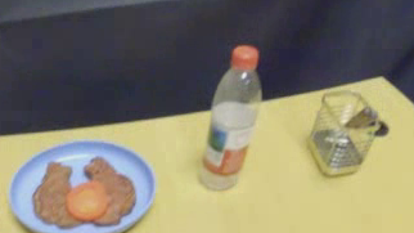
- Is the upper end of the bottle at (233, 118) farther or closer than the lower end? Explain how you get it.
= Ends: upper (245, 45); lower (214, 190)
Axis, lower to upper (right, down, forward): (0.14, -0.88, -0.46)
Result: Closer
